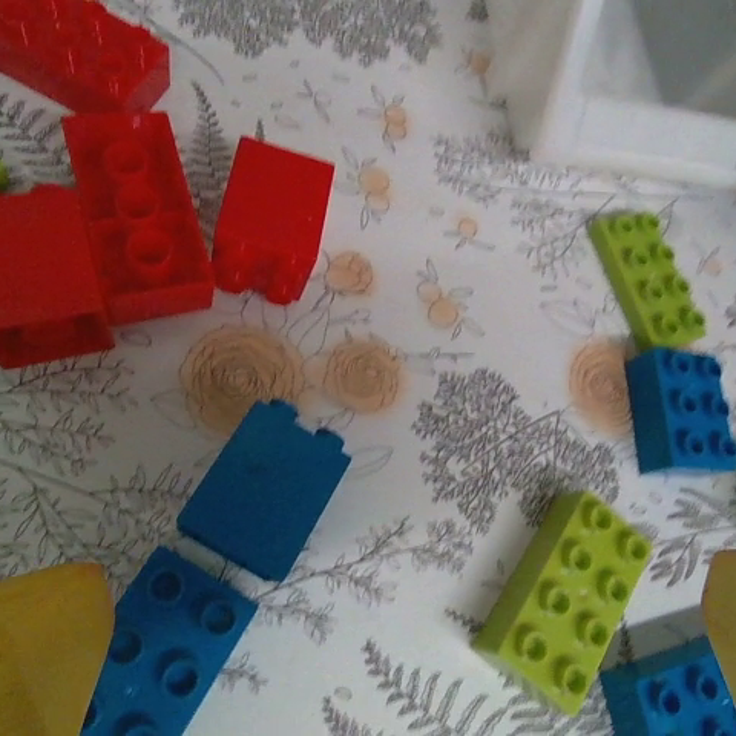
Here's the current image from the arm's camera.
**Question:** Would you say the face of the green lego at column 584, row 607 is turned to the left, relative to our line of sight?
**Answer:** Nope

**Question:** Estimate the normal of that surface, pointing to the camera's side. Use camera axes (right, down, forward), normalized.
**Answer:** [0.27, -0.33, -0.90]

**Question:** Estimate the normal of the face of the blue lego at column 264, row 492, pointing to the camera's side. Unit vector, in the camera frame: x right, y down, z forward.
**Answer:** [0.27, -0.33, -0.90]

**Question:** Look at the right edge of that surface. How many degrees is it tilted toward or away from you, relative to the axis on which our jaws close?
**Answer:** 19 deg away

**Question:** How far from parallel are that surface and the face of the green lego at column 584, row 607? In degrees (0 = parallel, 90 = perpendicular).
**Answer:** 0 deg

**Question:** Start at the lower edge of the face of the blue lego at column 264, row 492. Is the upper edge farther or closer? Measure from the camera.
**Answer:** Farther

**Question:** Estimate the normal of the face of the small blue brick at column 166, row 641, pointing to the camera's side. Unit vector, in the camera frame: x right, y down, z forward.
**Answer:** [0.28, -0.40, -0.87]

